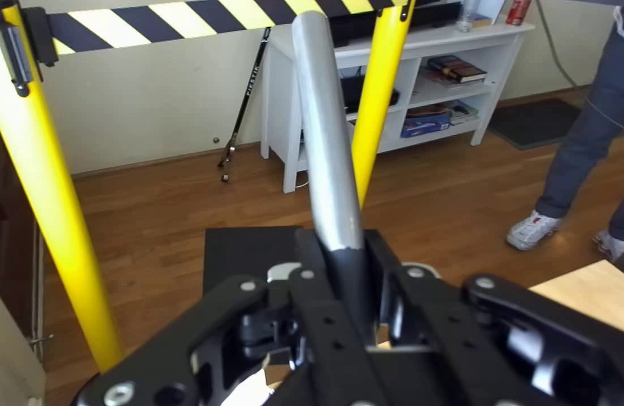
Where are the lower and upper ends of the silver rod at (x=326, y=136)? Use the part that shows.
(x=342, y=251) and (x=309, y=11)
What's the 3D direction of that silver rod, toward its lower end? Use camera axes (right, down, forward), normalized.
(0.11, 0.95, -0.30)
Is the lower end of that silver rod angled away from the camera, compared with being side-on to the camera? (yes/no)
no
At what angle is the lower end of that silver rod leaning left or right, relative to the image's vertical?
right by 8°
